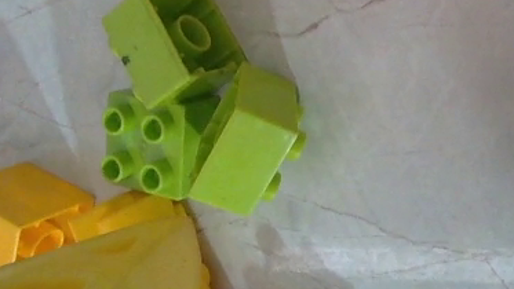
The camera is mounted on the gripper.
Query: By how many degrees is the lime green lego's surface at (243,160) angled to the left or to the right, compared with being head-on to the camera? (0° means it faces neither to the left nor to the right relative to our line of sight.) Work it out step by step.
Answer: Normal (right, down, forward): (-0.04, 0.52, -0.85)
Result: to the left by 4°
